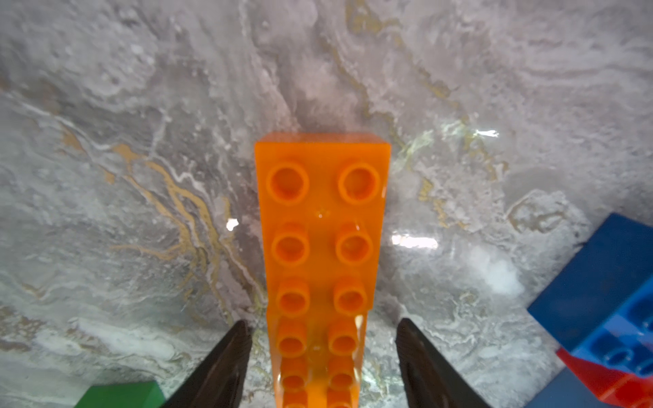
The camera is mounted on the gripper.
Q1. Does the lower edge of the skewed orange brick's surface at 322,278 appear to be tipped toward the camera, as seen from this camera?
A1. no

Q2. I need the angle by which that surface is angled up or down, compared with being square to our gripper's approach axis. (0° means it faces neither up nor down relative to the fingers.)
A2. up by 5°

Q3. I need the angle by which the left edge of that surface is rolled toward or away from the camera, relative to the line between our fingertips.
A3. toward by 1°

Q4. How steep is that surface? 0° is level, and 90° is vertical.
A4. 1°

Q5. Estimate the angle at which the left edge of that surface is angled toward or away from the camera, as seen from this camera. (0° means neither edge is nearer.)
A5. toward by 1°

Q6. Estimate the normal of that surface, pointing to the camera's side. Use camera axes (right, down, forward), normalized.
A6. [0.03, 0.38, -0.92]

